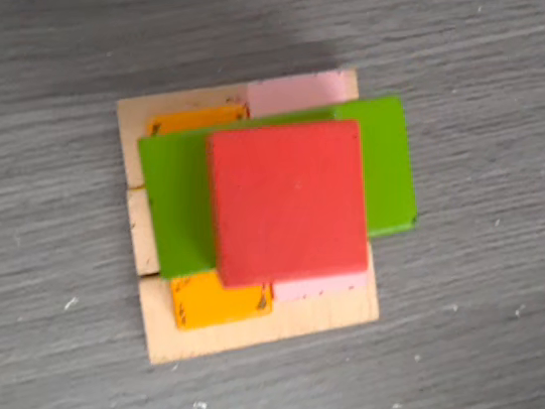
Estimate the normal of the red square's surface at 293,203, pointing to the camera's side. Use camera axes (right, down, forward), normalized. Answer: x=0.20, y=0.03, z=-0.98
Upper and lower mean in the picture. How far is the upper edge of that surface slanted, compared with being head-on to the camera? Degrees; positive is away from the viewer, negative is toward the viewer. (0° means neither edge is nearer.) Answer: -1
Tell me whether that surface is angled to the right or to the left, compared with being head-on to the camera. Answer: right
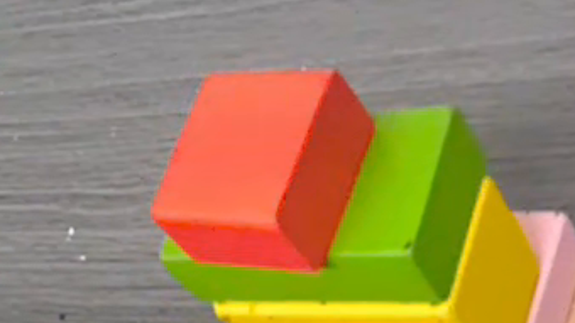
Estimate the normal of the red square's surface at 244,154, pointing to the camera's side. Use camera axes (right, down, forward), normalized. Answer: x=-0.51, y=-0.59, z=-0.62
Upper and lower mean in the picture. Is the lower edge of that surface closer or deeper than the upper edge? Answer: closer
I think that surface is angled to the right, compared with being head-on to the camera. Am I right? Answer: nope
